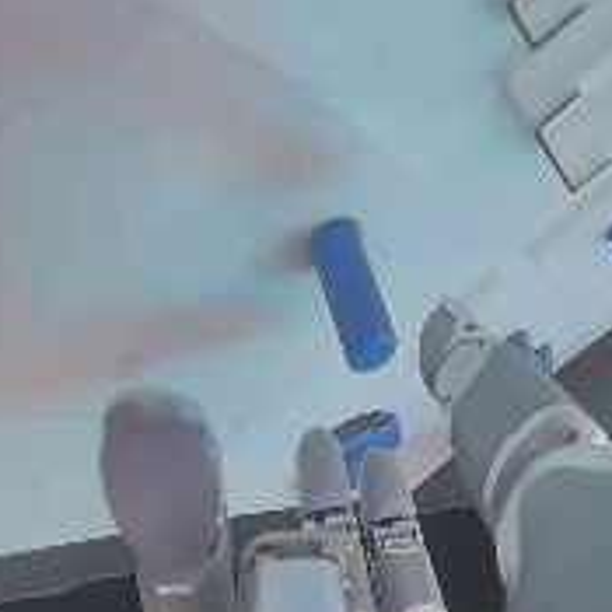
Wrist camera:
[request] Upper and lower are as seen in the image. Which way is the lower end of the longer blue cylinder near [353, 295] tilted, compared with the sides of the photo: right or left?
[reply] Right.
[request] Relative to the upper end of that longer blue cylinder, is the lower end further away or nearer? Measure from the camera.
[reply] Nearer.
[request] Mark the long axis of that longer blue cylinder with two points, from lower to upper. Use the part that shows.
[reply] [379, 367] and [328, 221]
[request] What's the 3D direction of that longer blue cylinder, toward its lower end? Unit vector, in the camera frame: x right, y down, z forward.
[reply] [0.29, 0.74, -0.61]
